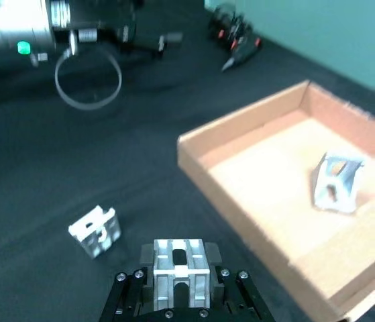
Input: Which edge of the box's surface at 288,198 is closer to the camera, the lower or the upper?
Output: lower
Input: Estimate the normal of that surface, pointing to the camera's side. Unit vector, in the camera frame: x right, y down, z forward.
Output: x=0.05, y=-0.66, z=-0.75
